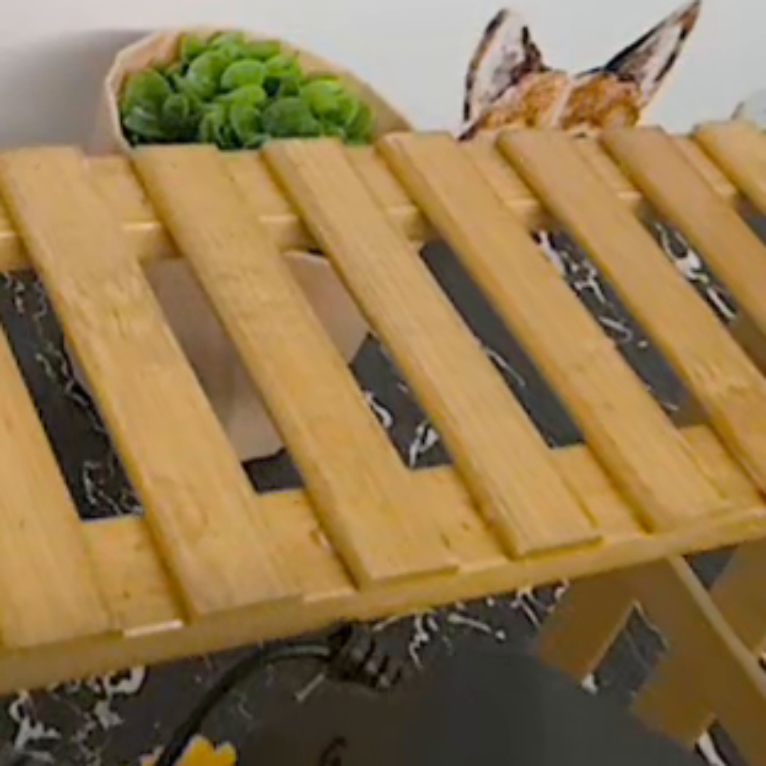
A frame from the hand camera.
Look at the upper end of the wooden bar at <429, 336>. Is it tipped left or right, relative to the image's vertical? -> left
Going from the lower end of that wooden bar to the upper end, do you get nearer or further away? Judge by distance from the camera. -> further away
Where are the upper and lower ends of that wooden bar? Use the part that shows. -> <306, 126> and <560, 559>
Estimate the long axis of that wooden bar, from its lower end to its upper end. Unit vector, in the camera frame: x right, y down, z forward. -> [-0.42, -0.72, 0.55]
